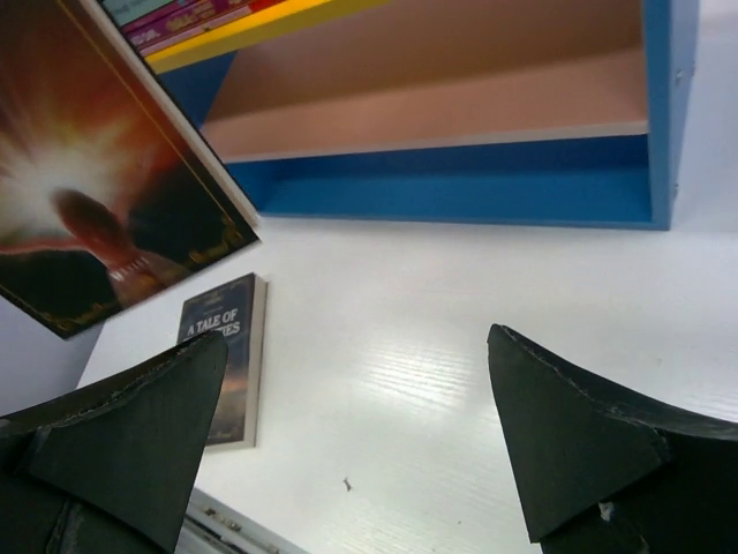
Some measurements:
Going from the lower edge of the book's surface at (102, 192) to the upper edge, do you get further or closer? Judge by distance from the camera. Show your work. Normal (right, down, forward): (0.14, 0.60, -0.79)
Result: closer
